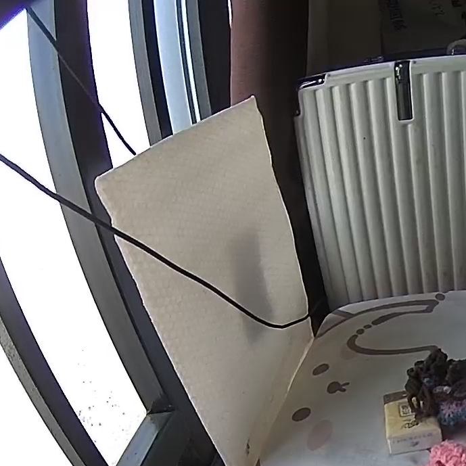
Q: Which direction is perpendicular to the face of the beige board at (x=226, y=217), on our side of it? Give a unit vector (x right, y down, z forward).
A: x=0.85, y=-0.16, z=-0.50
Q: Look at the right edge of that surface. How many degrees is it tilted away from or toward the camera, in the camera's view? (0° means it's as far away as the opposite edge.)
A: 59° away
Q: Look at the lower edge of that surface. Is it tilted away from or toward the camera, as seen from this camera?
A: Toward
